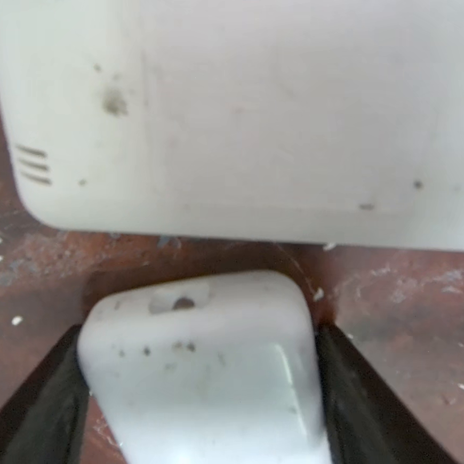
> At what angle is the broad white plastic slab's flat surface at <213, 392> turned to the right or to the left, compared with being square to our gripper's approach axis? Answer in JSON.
{"direction": "left", "degrees": 5}
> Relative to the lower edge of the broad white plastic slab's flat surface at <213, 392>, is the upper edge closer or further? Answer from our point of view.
closer
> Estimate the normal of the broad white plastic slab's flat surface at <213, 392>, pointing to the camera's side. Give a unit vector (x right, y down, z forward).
x=-0.01, y=0.55, z=-0.84
